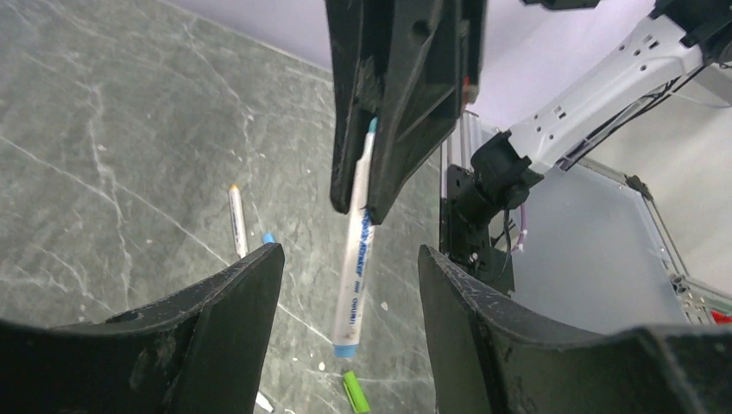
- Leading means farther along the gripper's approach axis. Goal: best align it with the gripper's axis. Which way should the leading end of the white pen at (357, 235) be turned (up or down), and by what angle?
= Turn it 40° down
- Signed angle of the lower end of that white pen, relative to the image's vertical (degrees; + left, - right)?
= 5
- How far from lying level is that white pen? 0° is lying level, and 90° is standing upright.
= 38°
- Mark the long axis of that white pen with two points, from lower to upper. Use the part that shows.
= (345, 357) and (368, 117)
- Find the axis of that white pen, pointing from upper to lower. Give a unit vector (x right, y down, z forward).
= [-0.09, 1.00, 0.01]
